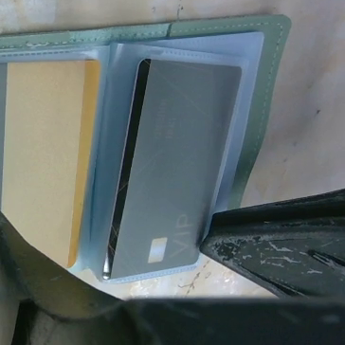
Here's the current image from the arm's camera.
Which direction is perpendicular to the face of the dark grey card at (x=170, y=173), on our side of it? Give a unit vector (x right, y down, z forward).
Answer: x=0.69, y=0.28, z=-0.67
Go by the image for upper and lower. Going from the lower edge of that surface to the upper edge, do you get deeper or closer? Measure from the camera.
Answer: Closer
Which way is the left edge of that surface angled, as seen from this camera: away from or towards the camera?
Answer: Towards
